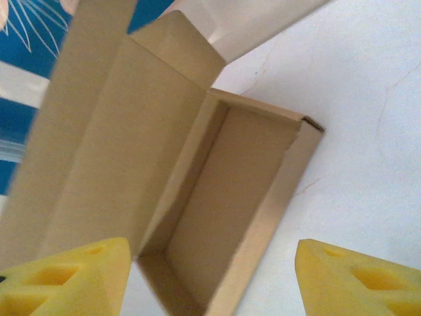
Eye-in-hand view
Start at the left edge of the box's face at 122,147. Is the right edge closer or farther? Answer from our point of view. farther
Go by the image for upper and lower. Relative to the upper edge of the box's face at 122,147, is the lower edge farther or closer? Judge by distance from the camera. farther
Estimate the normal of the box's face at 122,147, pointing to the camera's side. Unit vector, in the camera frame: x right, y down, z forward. (0.77, 0.42, -0.48)
